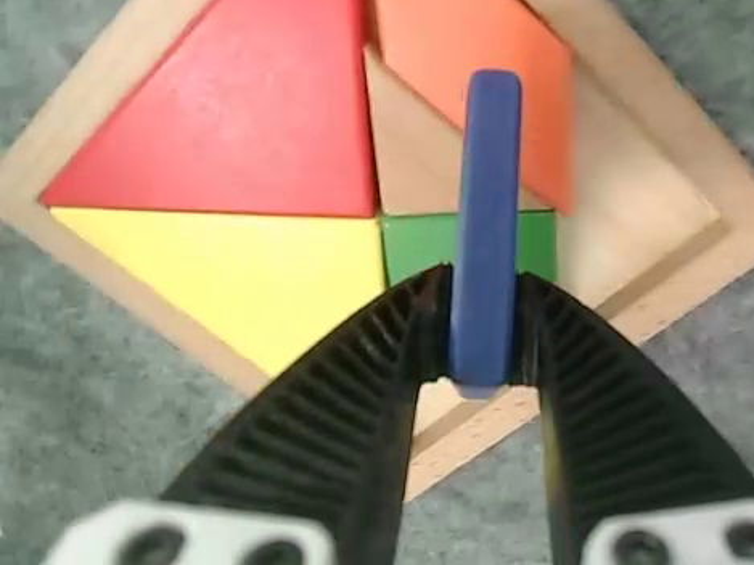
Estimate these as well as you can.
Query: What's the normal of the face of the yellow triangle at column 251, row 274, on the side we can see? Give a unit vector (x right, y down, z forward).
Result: x=-0.18, y=0.59, z=-0.78
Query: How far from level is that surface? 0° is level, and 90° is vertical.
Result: 2°
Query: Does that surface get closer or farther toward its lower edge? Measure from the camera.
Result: Farther
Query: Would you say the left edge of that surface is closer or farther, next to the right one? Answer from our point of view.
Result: Farther
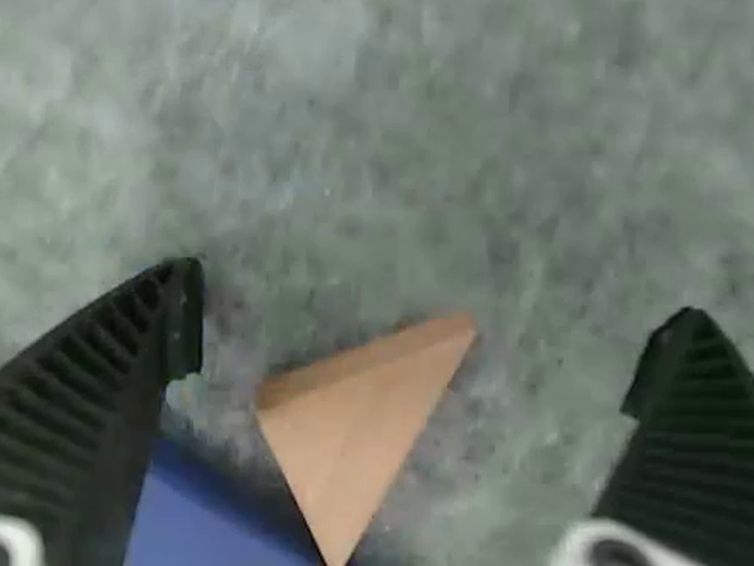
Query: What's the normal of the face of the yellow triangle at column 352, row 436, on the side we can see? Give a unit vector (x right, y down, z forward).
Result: x=0.18, y=0.47, z=-0.86
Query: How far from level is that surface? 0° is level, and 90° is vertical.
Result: 3°
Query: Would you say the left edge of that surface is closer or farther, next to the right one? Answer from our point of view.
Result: Closer
